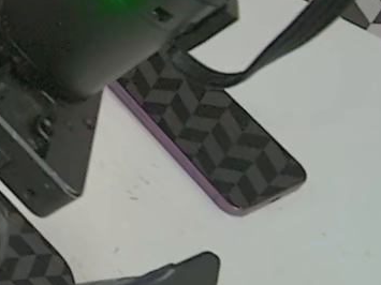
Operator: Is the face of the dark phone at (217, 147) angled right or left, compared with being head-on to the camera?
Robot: Right
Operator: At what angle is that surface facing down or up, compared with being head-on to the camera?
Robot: 43 degrees up
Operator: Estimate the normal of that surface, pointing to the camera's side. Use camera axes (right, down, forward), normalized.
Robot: x=0.35, y=-0.63, z=-0.69
